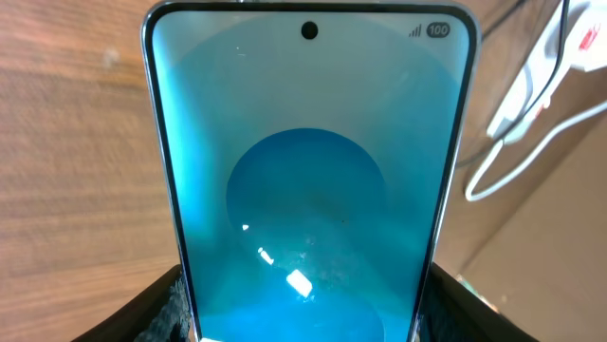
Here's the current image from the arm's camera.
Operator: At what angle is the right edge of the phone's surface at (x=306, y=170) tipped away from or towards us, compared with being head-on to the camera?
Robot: 1 degree away
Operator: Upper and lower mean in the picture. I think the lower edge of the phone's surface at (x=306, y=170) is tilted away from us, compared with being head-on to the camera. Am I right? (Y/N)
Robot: Y
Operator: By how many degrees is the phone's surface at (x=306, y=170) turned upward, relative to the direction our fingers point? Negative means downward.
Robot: 5
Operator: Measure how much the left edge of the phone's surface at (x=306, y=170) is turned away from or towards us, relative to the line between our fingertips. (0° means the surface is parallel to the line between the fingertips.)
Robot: 1 degree towards
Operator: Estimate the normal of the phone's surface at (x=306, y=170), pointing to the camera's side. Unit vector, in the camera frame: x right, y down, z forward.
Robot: [0.01, 0.35, -0.94]
